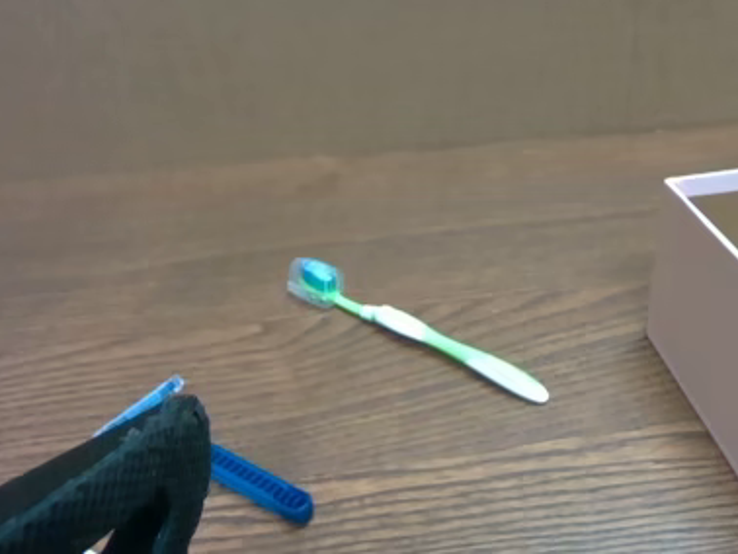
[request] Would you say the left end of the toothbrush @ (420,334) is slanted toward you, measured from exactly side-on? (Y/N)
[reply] N
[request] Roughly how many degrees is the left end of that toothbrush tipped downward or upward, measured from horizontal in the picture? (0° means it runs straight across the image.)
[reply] up by 25 deg
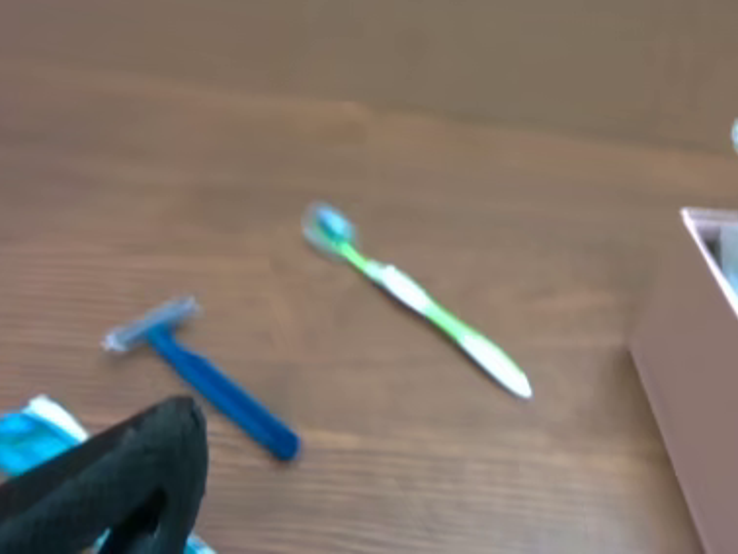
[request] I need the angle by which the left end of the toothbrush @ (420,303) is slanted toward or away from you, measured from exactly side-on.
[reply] away by 35 deg
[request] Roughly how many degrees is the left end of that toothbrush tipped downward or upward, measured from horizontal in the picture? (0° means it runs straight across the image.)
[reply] up by 37 deg
